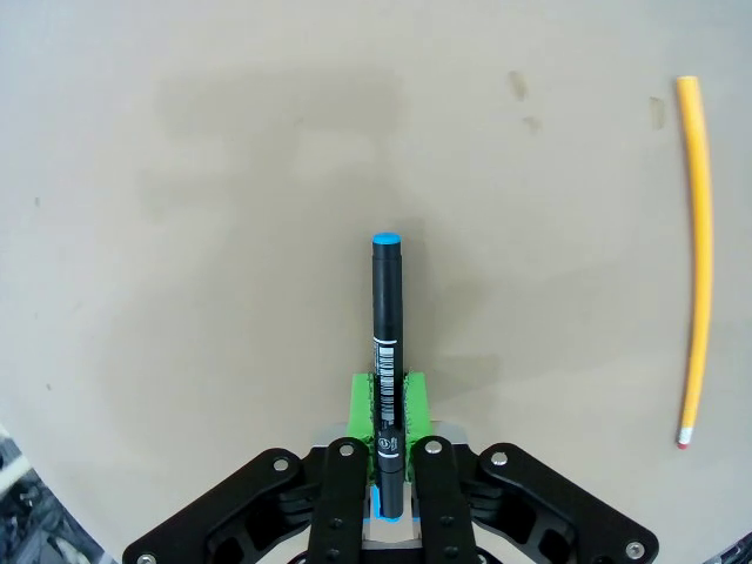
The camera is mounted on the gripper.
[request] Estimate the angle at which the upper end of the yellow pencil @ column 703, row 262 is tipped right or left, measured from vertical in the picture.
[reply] 0°
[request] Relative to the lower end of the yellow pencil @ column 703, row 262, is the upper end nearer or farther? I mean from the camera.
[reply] Nearer
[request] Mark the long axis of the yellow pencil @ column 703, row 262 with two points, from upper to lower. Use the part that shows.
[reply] column 685, row 76 and column 682, row 448
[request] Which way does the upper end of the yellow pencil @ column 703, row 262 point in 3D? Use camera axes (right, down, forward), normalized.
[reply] (-0.29, -0.89, -0.34)
